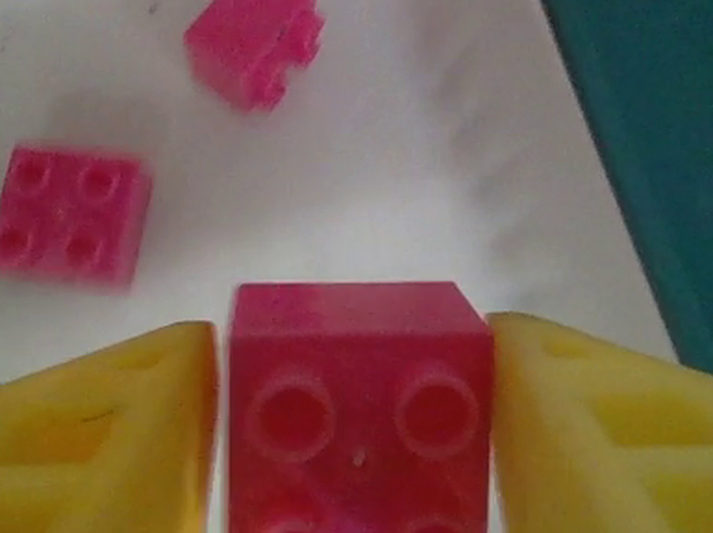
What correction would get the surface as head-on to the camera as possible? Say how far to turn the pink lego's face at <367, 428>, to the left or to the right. Turn it 6° left.
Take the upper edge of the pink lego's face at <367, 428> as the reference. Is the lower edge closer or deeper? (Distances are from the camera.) Deeper.
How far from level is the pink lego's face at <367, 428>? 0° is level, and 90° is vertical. 24°.
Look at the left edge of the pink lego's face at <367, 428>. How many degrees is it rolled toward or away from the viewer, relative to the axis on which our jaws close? 4° toward.
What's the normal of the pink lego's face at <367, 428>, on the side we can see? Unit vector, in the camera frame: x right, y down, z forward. x=0.08, y=0.28, z=-0.96
